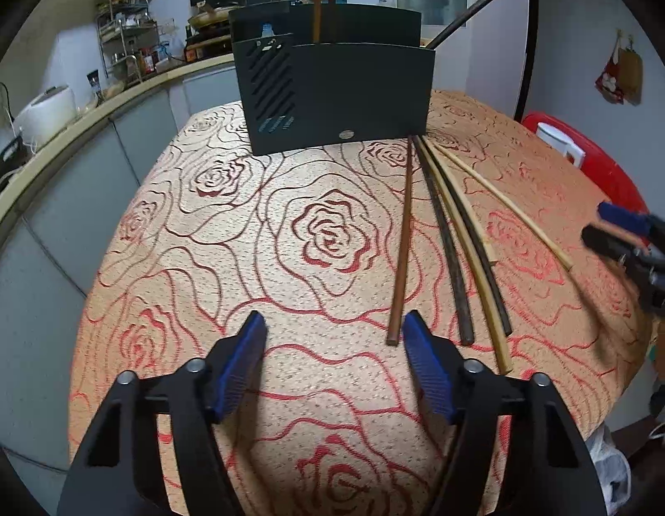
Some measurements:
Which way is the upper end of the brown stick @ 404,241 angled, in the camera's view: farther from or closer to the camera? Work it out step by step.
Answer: Ends: upper 409,137; lower 391,345
Axis, lower to upper (right, down, forward): (0.26, -0.74, 0.62)
Result: farther
